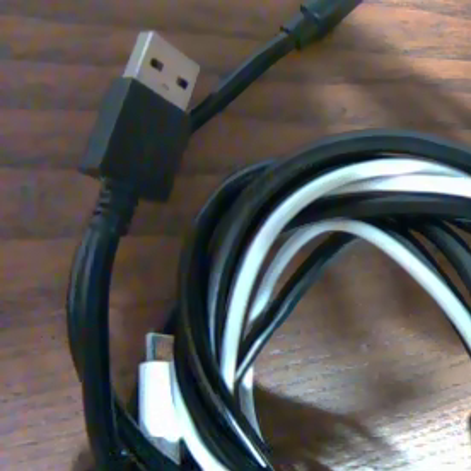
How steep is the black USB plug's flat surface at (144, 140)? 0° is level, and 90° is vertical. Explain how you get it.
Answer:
Normal (right, down, forward): [0.68, -0.01, -0.74]
Up: [-0.01, -0.09, -1.00]
Result: 43 degrees
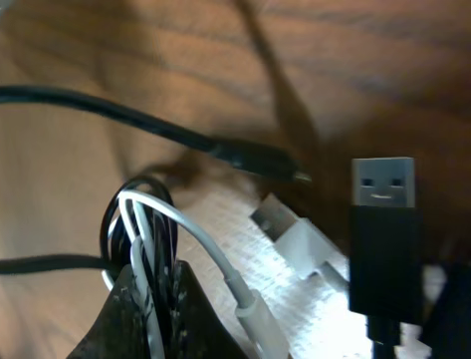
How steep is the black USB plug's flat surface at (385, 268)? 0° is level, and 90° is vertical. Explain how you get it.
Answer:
Normal (right, down, forward): [-0.53, 0.01, -0.85]
Up: [-0.51, 0.20, -0.84]
Result: 11 degrees
